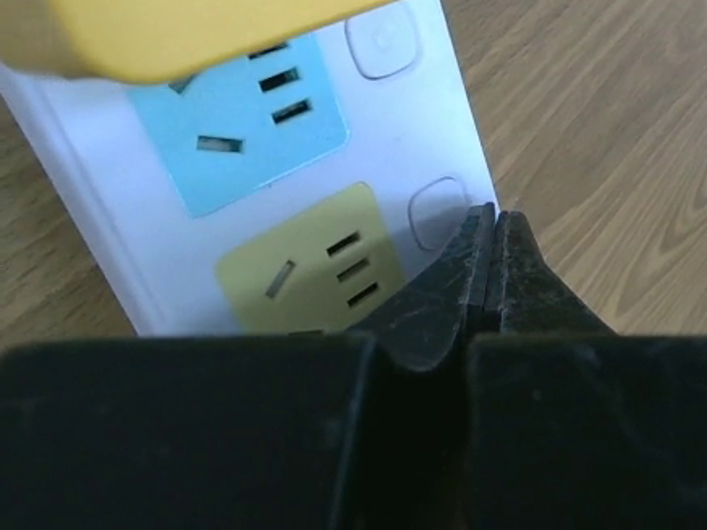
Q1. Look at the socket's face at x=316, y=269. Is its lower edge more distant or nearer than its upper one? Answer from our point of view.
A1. more distant

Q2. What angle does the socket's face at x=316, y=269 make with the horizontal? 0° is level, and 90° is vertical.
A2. 5°

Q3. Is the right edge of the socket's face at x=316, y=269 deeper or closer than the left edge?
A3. deeper

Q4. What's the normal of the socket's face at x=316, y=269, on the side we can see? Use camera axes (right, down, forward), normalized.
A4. [0.56, 0.20, -0.80]

